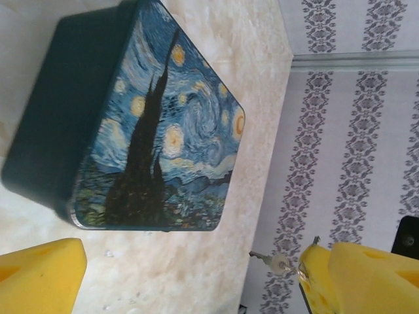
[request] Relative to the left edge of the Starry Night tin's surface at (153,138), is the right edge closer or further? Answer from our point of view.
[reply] Further
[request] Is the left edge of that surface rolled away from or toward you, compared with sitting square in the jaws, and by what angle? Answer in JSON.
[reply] {"direction": "toward", "degrees": 60}
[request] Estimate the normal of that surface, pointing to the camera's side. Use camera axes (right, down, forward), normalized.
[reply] x=0.87, y=0.15, z=-0.47
